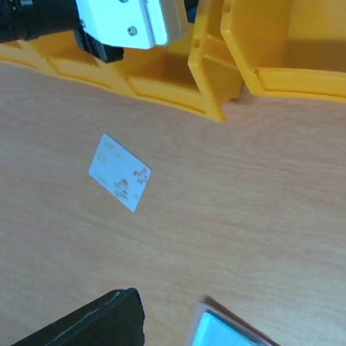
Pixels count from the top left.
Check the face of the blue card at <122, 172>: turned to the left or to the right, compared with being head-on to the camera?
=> to the left
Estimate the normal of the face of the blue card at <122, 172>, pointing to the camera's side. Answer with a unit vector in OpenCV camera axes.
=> [-0.69, 0.01, -0.72]
